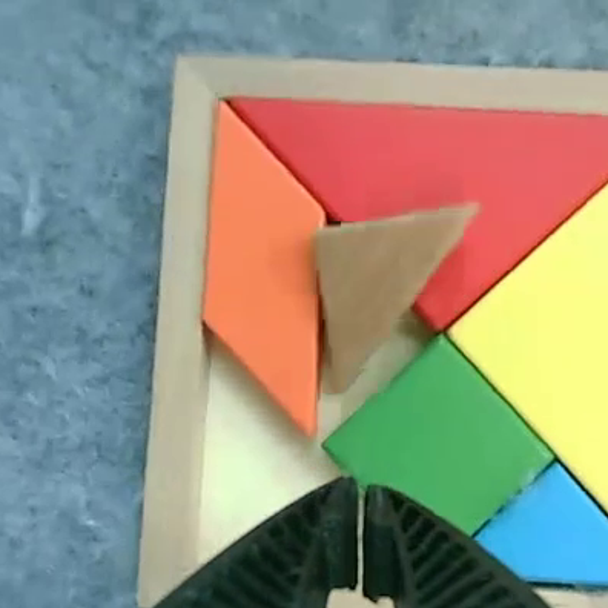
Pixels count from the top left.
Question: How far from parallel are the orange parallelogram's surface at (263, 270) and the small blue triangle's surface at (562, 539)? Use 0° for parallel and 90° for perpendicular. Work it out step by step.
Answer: Normal (right, down, forward): x=-0.22, y=-0.14, z=-0.96
Other normal: x=-0.15, y=-0.13, z=-0.98
Result: 4°

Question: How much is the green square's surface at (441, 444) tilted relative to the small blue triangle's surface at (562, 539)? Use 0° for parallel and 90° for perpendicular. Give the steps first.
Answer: Normal (right, down, forward): x=-0.19, y=-0.14, z=-0.97
Other normal: x=-0.15, y=-0.13, z=-0.98
Result: 2°

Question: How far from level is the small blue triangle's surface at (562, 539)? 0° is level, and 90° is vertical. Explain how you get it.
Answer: Normal (right, down, forward): x=-0.15, y=-0.13, z=-0.98
Up: x=-0.15, y=-0.15, z=-0.98
Result: 1°

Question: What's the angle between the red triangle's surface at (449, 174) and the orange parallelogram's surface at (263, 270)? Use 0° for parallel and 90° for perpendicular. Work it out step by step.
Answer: Normal (right, down, forward): x=-0.15, y=-0.21, z=-0.97
Other normal: x=-0.22, y=-0.14, z=-0.96
Result: 6°

